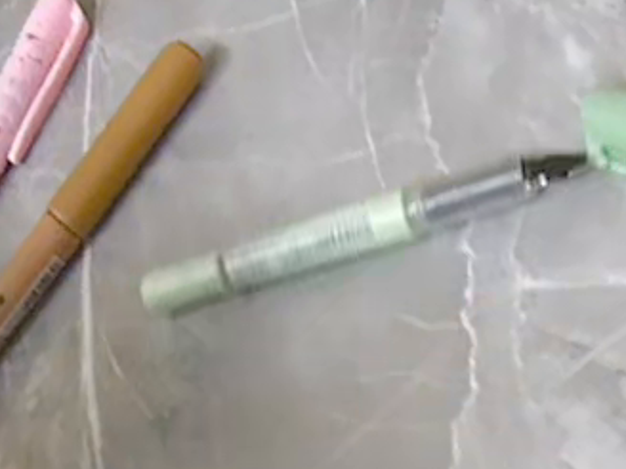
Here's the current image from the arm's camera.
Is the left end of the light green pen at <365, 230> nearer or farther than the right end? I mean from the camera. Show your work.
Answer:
Ends: left <143, 301>; right <588, 159>
Axis, right to left (right, down, forward): [-0.87, 0.27, 0.41]
Result: farther
